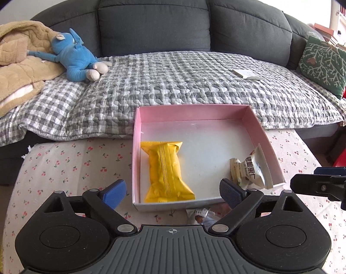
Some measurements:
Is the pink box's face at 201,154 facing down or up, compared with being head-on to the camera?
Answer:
up
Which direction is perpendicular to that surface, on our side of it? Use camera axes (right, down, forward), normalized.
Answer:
[0.03, -0.64, -0.77]
